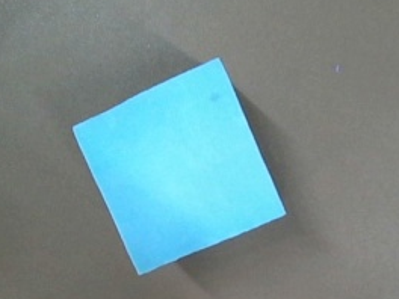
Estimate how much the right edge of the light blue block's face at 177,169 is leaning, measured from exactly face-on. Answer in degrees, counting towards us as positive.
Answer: 7
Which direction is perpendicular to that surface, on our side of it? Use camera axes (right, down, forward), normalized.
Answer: x=-0.09, y=-0.01, z=-1.00
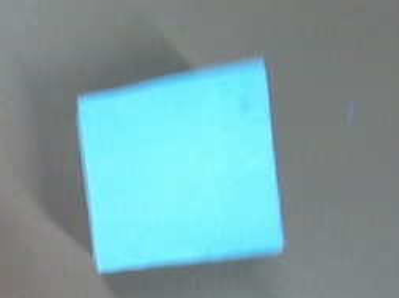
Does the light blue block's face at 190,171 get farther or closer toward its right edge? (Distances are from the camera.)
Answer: farther
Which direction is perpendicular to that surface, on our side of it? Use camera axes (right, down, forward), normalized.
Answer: x=0.19, y=-0.09, z=-0.98
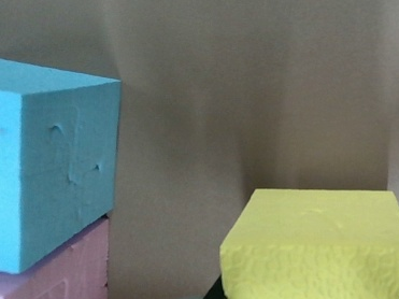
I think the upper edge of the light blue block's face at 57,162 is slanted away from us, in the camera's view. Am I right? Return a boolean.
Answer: false
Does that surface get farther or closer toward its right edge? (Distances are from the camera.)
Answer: farther
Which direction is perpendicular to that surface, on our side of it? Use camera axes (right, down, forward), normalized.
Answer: x=0.94, y=0.16, z=-0.29
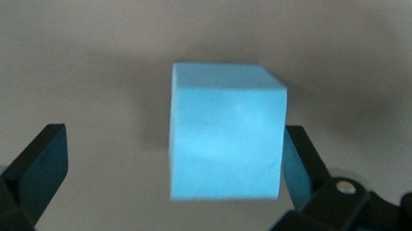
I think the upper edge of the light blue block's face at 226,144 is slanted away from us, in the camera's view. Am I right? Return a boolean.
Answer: false
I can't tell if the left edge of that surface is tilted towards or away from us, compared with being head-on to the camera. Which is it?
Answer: towards us
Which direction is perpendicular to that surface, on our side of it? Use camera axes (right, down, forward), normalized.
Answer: x=0.11, y=0.32, z=-0.94
